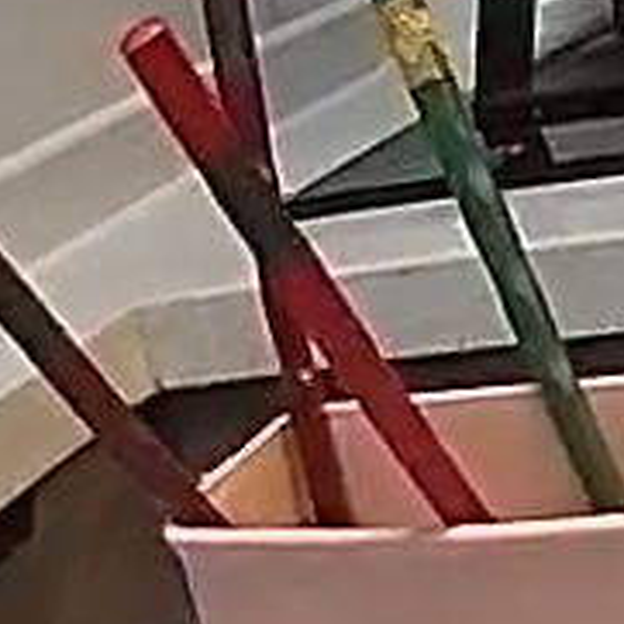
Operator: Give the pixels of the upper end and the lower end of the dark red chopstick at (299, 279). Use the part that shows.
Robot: (133, 25) and (474, 531)
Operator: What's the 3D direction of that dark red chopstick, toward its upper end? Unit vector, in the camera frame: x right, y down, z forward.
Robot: (-0.53, -0.73, -0.44)
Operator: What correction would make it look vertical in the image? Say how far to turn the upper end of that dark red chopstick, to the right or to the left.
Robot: turn it to the right by 34 degrees
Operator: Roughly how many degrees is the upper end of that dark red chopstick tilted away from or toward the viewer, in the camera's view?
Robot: toward the viewer by 26 degrees
